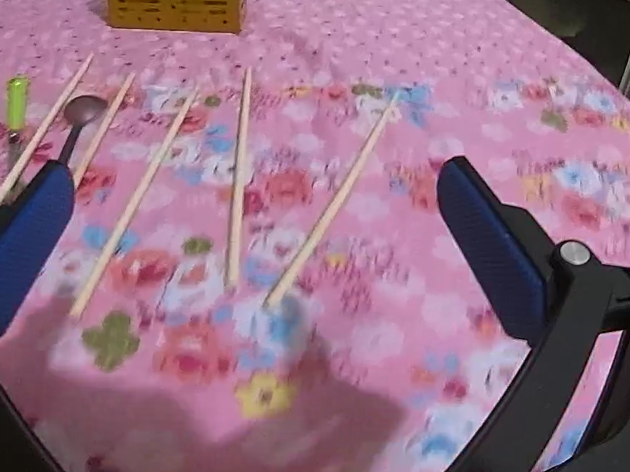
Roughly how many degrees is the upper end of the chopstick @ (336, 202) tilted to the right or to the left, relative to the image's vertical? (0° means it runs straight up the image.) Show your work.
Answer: Ends: upper (397, 92); lower (268, 307)
Result: To the right by 31 degrees.
